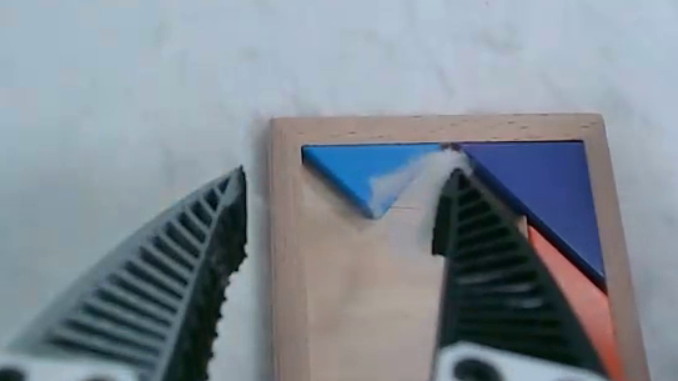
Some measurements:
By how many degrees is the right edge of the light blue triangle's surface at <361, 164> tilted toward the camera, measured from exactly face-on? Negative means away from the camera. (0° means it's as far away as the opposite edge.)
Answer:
-13
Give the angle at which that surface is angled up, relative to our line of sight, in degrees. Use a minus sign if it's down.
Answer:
11
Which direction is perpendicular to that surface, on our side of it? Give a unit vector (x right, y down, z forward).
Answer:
x=0.19, y=-0.15, z=-0.97
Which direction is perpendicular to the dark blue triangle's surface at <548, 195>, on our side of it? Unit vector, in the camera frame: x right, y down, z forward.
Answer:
x=0.21, y=-0.12, z=-0.97
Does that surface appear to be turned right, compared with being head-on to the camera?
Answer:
yes
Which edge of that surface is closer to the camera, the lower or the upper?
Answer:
lower
